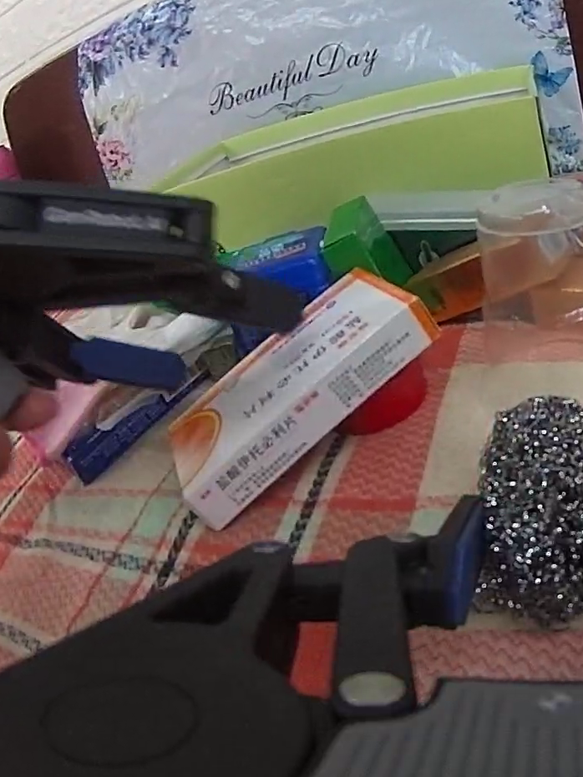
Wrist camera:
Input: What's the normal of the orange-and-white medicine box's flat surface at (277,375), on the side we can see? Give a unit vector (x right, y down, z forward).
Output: (-0.59, -0.64, -0.50)
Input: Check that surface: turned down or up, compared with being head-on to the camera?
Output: up
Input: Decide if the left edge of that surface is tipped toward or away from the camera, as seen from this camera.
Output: away
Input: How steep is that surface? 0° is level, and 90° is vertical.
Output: 16 degrees
